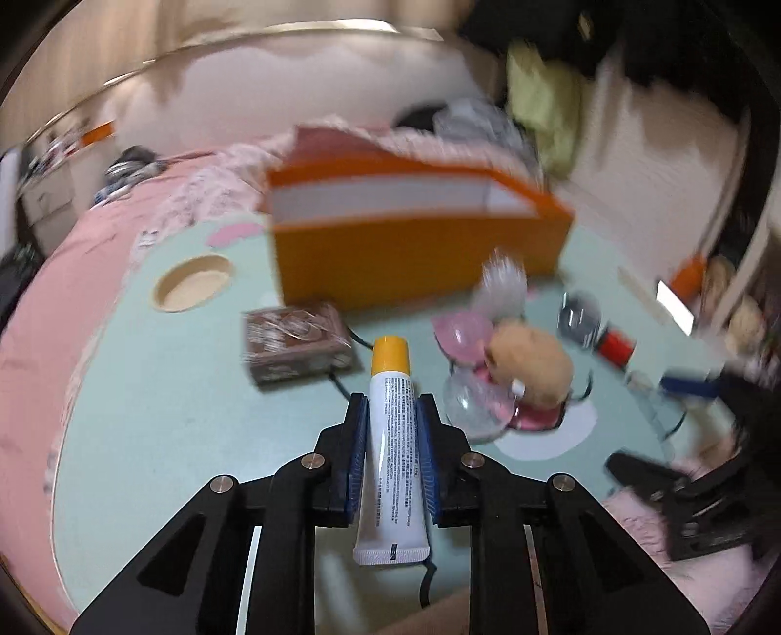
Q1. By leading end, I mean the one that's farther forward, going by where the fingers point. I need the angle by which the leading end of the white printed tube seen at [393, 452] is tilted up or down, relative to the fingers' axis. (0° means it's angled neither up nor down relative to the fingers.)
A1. 30 deg up.

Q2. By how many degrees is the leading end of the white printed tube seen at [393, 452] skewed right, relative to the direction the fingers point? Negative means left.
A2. 0

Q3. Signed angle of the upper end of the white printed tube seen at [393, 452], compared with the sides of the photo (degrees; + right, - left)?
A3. -1

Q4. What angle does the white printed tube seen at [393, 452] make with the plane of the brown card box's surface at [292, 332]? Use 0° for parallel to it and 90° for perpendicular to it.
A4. 1 deg.

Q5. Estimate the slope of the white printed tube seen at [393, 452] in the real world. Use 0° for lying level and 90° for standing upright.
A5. 0 deg.

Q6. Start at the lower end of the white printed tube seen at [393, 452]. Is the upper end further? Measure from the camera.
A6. Yep.

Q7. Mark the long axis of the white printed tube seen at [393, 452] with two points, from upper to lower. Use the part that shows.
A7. [391, 336] and [395, 566]

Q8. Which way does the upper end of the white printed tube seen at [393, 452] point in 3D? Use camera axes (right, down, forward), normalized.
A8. x=-0.02, y=-0.68, z=0.73

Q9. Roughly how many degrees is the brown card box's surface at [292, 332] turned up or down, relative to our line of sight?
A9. 44 deg up.

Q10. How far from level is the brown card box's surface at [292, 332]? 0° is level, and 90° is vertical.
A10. 2 deg.

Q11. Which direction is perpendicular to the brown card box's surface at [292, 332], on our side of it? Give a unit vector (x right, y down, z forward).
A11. x=0.11, y=-0.72, z=-0.69

